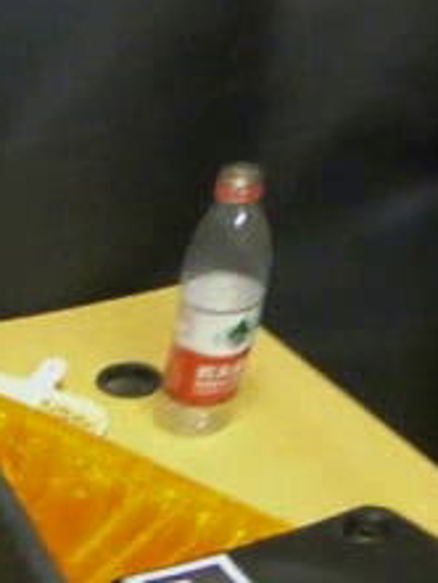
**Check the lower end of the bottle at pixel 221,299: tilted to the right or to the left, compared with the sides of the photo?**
To the left.

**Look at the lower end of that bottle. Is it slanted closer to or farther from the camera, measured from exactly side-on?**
Farther from the camera.

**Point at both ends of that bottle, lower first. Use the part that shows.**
188,433 and 242,164

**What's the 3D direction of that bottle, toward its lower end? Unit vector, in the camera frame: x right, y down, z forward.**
(-0.13, 0.94, 0.31)

